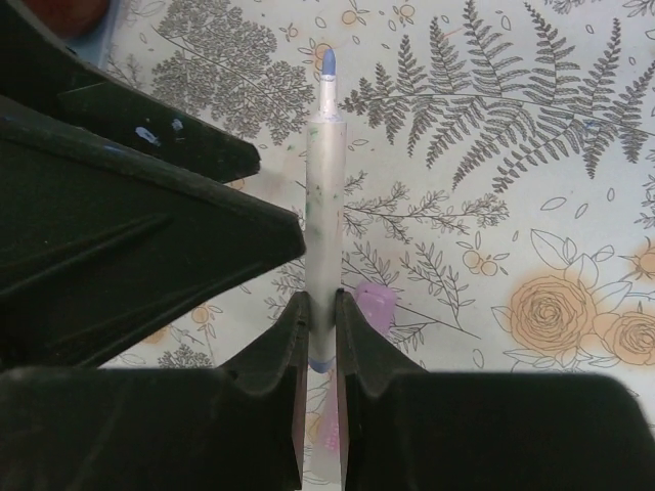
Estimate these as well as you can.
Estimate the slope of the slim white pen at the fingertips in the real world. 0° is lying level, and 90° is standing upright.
15°
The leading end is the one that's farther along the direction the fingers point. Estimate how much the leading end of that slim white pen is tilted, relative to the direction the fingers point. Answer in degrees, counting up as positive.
58
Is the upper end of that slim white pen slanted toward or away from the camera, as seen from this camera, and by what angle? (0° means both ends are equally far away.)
15° toward the camera
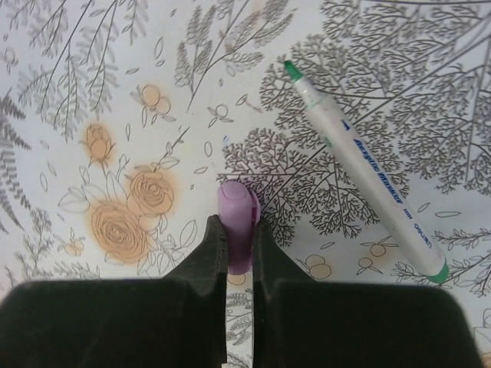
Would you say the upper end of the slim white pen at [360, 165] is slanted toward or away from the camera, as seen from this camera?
toward the camera
